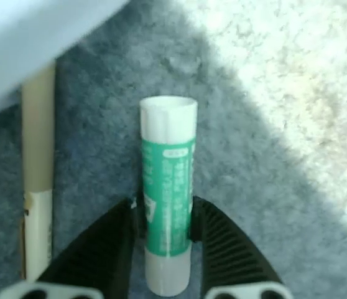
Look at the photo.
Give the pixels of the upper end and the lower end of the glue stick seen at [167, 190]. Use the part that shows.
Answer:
[167, 96] and [167, 296]
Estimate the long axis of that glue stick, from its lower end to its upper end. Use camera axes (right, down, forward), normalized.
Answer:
x=0.01, y=-0.92, z=-0.39
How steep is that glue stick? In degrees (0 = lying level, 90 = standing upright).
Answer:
2°
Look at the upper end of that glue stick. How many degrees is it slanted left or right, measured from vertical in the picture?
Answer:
0°
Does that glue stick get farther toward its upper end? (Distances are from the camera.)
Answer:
No
